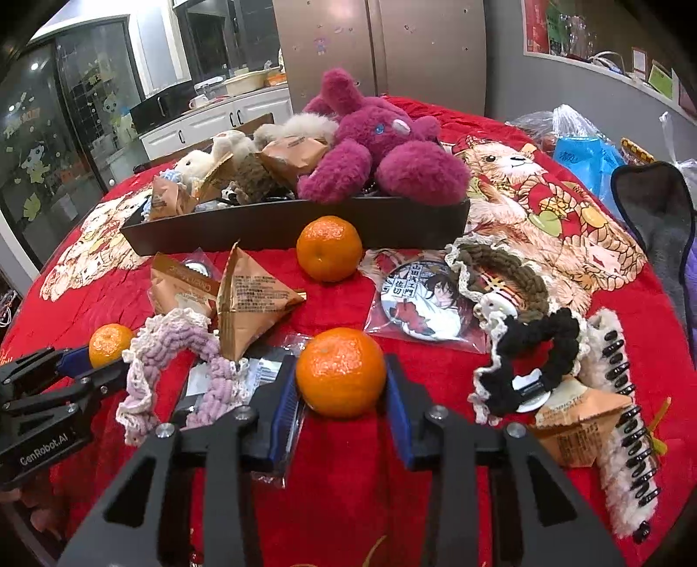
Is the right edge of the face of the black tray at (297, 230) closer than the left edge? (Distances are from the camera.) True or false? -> True.
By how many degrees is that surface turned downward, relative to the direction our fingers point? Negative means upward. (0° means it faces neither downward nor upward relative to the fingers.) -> 37
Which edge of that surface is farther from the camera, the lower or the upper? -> Lower.
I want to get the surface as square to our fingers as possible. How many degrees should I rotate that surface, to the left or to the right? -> Turn it right by 11°.
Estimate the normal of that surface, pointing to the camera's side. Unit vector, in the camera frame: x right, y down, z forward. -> [-0.13, 0.76, -0.64]
